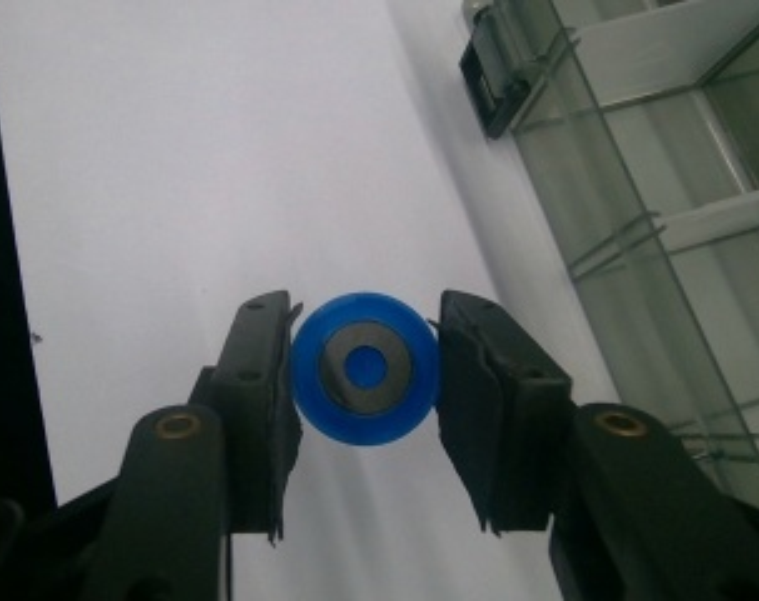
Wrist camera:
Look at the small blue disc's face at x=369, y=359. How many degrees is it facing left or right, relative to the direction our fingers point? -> 2° right
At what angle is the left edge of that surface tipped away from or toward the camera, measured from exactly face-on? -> 7° toward the camera
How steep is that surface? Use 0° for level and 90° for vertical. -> 5°
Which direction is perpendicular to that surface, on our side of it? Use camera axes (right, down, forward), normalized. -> (0.14, -0.17, -0.97)
